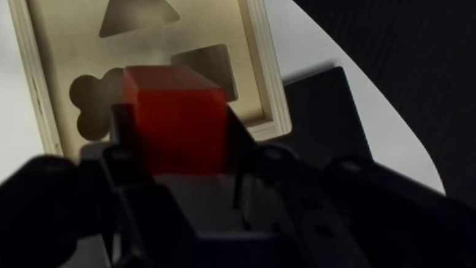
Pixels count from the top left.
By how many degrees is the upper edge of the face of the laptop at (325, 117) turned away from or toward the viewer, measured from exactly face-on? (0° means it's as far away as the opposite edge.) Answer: 6 degrees toward.
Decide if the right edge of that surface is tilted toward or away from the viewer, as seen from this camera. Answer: Away.
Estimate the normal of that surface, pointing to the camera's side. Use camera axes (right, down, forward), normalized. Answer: (0.38, 0.13, -0.91)
